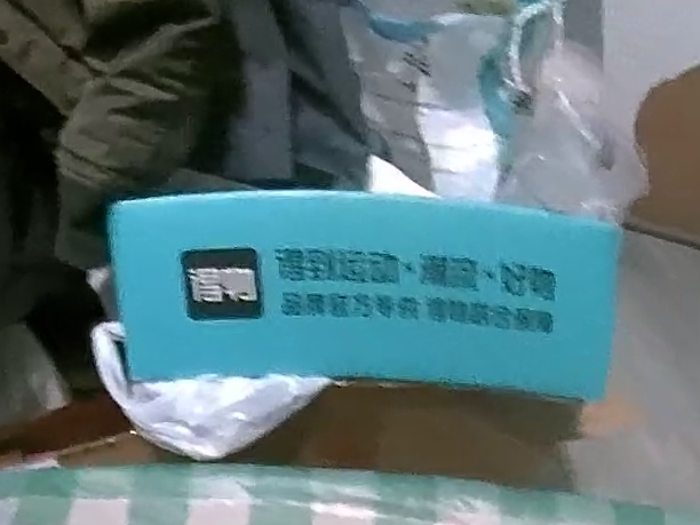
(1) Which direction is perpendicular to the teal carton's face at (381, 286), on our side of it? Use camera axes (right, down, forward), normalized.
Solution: [0.06, 0.15, -0.99]
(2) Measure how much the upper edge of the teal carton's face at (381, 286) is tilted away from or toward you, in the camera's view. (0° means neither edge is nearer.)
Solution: 11 deg toward.
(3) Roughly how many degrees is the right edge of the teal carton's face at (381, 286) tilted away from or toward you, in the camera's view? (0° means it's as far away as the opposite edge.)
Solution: 6 deg away.
